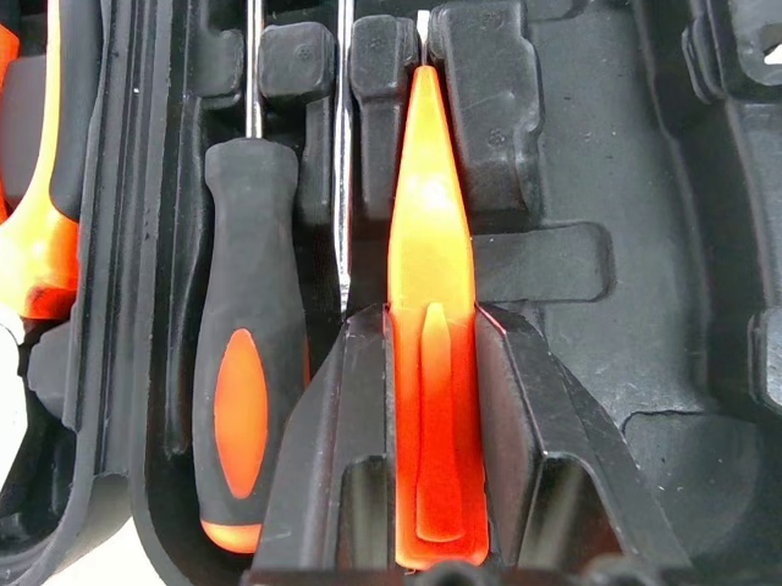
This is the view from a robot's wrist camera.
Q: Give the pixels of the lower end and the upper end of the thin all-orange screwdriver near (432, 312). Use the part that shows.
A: (443, 568) and (421, 65)
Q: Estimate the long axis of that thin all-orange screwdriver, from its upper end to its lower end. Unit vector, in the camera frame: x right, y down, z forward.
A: [0.02, 0.96, -0.28]
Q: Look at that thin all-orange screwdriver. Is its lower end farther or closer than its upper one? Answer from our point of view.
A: closer
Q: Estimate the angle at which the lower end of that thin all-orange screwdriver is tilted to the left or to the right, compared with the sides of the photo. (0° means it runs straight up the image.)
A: to the right by 3°
